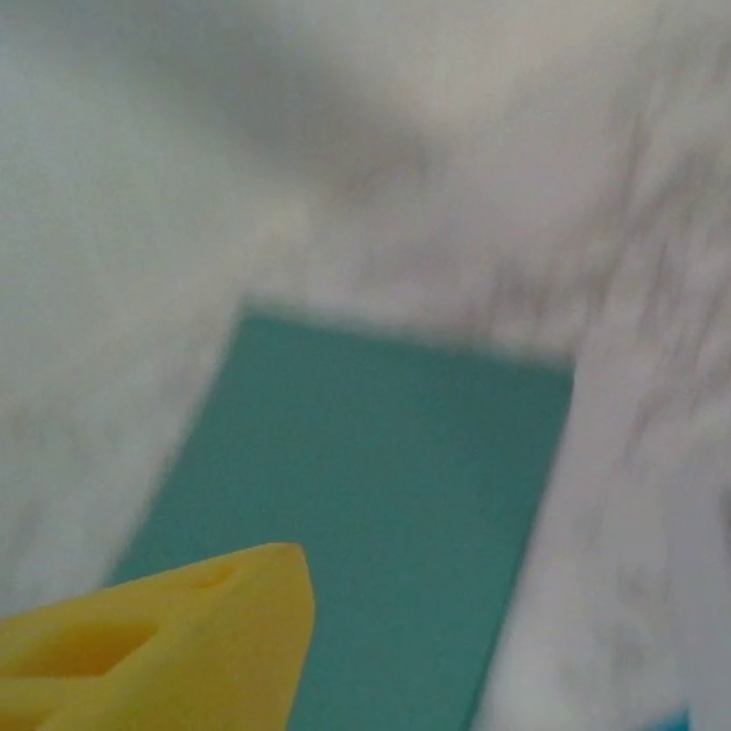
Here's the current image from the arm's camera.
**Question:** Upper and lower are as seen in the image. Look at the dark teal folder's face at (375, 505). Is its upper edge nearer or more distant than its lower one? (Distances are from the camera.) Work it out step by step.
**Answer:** Normal (right, down, forward): x=-0.65, y=-0.29, z=-0.70
Result: More distant.

